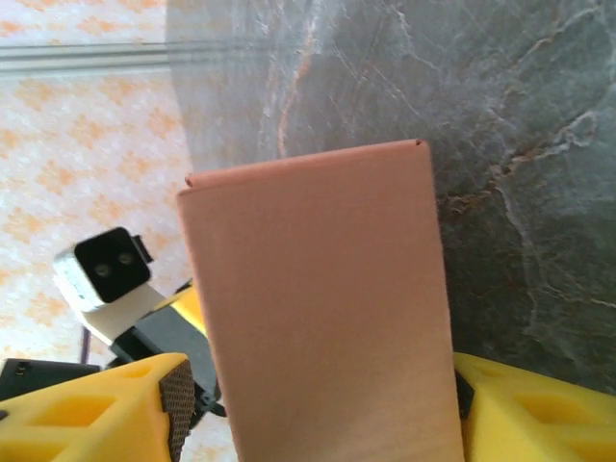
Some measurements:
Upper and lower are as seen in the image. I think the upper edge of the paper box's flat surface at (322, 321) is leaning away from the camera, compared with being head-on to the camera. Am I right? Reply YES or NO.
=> NO
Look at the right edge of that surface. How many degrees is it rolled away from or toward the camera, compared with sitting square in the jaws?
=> Away by 6°
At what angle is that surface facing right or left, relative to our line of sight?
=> Right by 8°
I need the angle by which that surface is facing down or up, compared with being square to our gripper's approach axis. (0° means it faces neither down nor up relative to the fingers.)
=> Up by 17°
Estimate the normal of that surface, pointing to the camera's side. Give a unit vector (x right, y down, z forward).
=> (0.09, 0.17, -0.98)
